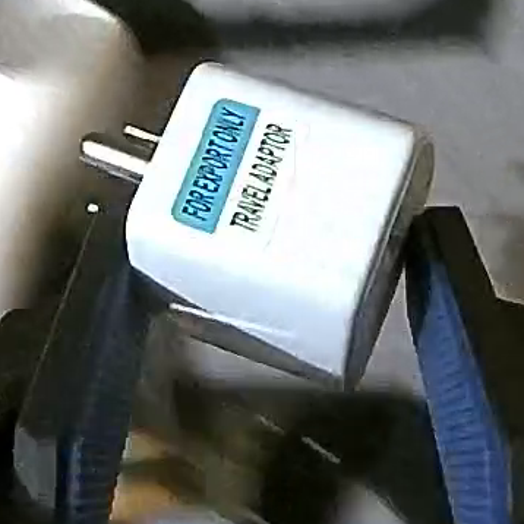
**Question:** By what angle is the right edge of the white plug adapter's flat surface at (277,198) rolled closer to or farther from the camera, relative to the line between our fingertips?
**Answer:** 6 degrees closer to the camera

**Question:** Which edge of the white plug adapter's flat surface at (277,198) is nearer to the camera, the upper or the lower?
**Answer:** The lower edge

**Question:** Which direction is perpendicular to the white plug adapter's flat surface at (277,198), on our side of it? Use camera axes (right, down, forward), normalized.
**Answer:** [-0.10, -0.18, -0.98]

